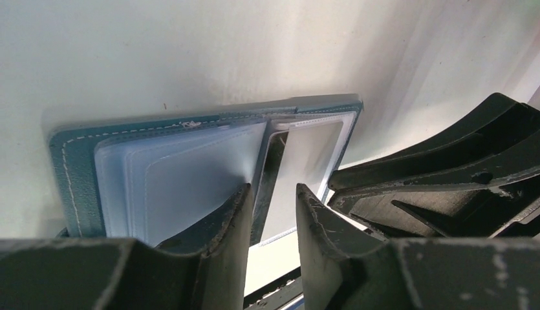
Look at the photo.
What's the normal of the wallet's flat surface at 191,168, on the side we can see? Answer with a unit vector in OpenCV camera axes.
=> [0.61, 0.45, -0.64]
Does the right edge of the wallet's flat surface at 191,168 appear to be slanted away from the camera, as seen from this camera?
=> yes
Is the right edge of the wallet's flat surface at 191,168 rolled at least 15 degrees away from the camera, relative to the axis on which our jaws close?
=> yes
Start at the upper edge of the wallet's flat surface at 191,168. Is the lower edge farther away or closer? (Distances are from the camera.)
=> farther away
